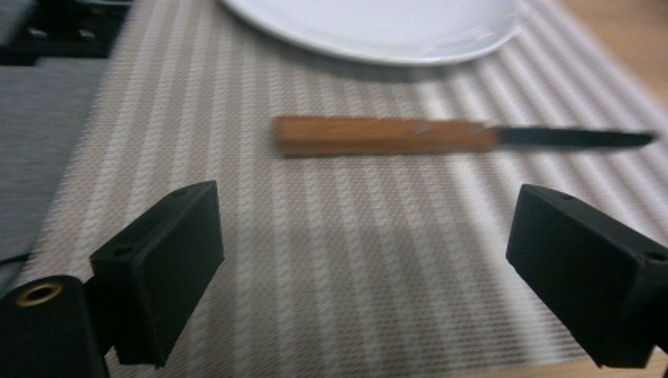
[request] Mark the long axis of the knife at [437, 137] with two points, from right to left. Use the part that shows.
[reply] [655, 139] and [273, 136]
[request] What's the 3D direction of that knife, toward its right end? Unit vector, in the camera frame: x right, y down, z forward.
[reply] [0.97, -0.03, 0.23]
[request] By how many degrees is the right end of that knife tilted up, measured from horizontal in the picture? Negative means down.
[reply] 0
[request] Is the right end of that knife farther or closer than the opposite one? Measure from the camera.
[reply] Farther
